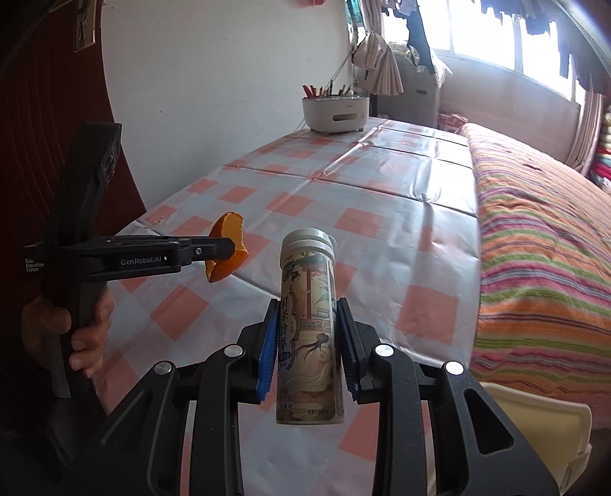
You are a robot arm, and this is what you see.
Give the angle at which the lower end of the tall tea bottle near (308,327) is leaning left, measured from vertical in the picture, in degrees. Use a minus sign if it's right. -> 0
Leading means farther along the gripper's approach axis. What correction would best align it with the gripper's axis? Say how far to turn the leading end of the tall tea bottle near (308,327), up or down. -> Turn it down by 39°
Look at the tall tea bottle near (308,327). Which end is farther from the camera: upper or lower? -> Upper
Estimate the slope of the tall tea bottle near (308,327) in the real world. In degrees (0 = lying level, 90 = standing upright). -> 12°
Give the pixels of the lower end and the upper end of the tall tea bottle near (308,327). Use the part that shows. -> (308,425) and (308,227)
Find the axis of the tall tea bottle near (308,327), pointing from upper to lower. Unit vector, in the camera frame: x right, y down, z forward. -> (-0.01, 0.80, -0.60)
